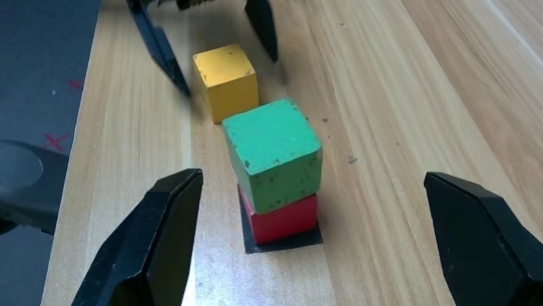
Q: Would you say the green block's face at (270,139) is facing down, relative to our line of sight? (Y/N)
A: N
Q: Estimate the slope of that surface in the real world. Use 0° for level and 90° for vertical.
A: 1°
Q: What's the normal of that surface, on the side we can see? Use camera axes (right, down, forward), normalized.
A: (-0.07, -0.64, -0.76)
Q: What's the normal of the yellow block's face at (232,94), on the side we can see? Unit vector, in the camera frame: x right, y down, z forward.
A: (0.35, 0.67, -0.65)
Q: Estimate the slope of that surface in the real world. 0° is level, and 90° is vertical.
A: 86°
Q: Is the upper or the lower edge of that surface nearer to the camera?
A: upper
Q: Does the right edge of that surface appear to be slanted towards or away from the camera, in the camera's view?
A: away
